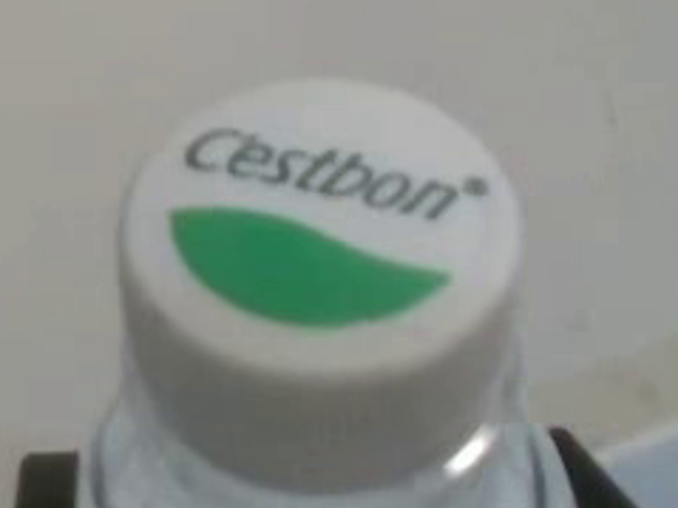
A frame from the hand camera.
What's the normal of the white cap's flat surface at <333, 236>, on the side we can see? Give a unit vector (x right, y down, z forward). [0.03, -0.65, -0.76]
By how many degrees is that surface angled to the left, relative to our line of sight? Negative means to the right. -2
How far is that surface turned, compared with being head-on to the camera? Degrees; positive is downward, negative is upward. -41
